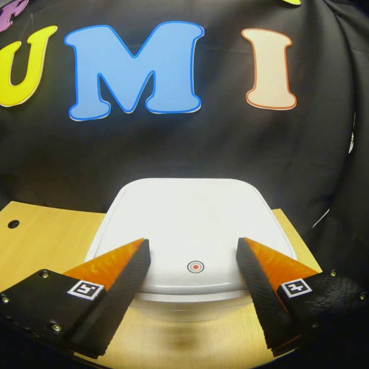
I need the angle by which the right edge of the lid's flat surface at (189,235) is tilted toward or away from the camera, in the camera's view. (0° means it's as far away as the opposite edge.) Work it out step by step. Normal (right, down, forward): [0.00, -0.83, -0.56]
Result: Away by 1 deg.
